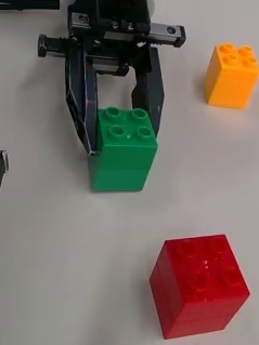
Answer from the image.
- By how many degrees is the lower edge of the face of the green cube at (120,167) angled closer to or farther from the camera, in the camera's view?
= 46° farther from the camera.
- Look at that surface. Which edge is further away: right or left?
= The right edge.
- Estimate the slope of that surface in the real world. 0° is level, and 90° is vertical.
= 87°.
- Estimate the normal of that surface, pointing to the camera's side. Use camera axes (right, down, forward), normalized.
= x=0.14, y=0.72, z=-0.68
